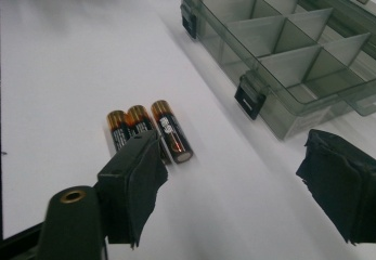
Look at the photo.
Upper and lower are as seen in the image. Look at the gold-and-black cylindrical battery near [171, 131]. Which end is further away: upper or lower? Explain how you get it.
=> Ends: upper [157, 101]; lower [185, 161]
Axis, lower to upper (right, down, forward): x=-0.38, y=-0.74, z=0.55
Result: Upper.
